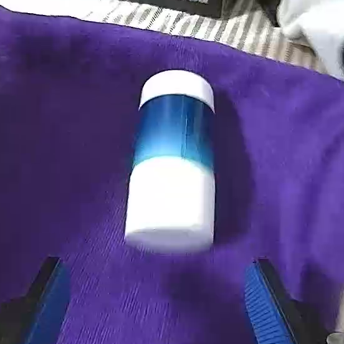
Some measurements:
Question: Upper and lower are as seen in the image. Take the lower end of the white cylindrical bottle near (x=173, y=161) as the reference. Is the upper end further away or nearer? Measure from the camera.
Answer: Further away.

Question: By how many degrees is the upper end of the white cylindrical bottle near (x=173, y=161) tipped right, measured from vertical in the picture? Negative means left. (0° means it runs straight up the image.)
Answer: 5

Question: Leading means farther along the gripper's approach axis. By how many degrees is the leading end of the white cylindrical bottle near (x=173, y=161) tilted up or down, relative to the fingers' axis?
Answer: 48 degrees up.

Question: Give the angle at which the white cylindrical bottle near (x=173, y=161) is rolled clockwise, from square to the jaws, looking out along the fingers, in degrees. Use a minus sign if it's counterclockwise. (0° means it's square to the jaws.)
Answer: 7

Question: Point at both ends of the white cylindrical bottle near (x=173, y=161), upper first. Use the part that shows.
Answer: (x=181, y=70) and (x=165, y=252)

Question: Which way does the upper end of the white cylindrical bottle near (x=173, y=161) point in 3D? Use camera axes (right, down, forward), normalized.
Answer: x=0.08, y=-0.89, z=0.45

